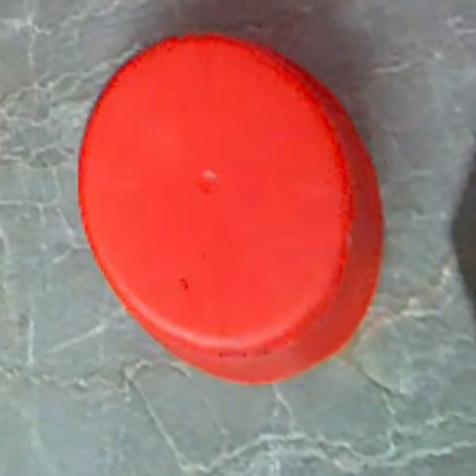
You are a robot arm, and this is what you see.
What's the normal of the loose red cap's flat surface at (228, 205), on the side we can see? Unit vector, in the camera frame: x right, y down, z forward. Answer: [-0.13, -0.04, -0.99]
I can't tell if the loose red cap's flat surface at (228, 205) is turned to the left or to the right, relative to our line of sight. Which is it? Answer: left
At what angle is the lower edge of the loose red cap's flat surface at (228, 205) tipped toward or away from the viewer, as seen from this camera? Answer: toward by 4°
